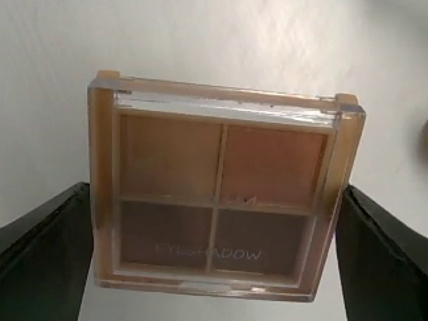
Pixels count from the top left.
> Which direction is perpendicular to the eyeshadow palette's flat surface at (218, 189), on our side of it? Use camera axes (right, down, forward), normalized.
(-0.03, 0.52, -0.86)
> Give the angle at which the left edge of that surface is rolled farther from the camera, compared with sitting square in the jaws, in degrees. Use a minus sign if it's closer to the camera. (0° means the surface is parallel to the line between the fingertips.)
-1
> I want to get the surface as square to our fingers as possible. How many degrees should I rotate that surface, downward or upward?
Turn it 22° down.
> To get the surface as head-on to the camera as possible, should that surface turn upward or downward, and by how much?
Turn it 34° up.
